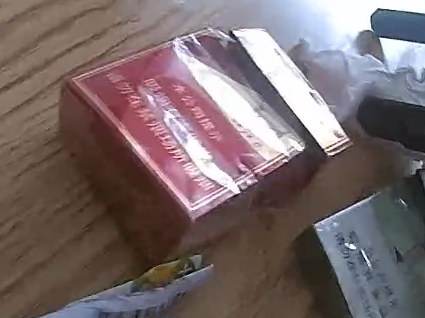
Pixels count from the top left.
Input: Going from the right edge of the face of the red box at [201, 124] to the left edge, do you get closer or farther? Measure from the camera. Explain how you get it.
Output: Normal (right, down, forward): x=0.36, y=-0.57, z=-0.74
Result: closer
